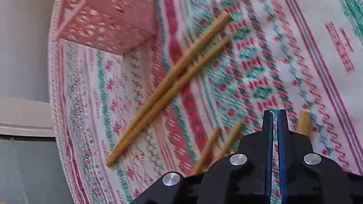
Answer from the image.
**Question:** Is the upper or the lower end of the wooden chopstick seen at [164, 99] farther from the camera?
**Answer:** Lower.

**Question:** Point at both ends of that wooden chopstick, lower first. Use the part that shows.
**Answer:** [106, 165] and [229, 37]

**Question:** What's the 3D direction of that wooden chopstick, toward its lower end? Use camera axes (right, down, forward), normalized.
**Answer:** [-0.64, 0.60, 0.48]

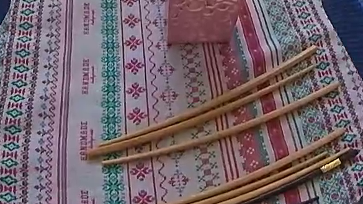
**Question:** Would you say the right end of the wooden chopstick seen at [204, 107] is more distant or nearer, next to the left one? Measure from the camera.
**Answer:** More distant.

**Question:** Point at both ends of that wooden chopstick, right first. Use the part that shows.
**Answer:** [317, 46] and [84, 152]

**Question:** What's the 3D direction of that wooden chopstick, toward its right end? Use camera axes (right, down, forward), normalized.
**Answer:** [0.89, -0.41, 0.19]

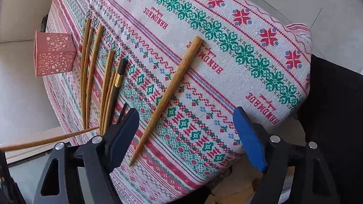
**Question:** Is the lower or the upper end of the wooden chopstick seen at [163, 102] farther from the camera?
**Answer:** Lower.

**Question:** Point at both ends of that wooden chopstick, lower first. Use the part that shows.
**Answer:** [129, 165] and [199, 37]

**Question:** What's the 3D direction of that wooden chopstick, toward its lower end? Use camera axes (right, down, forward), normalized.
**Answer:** [-0.46, 0.73, 0.51]

